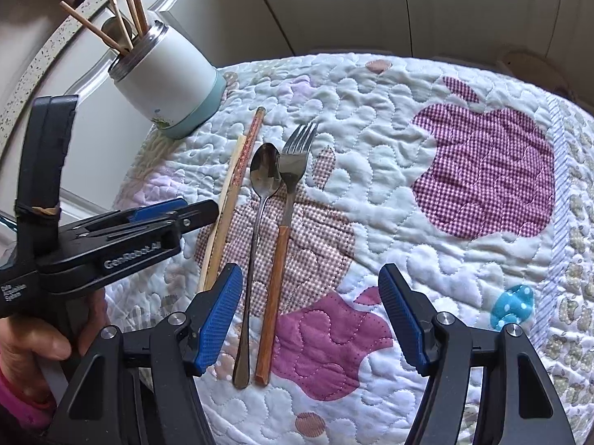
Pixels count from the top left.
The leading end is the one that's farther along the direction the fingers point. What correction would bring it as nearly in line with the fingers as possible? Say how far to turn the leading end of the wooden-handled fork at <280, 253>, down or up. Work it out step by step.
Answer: Ends: upper <302, 120>; lower <262, 385>
Axis, lower to upper (right, down, forward): [0.14, -0.97, 0.22]
Fingers: [0.03, -0.32, 0.95]
Result: Turn it down by 58°
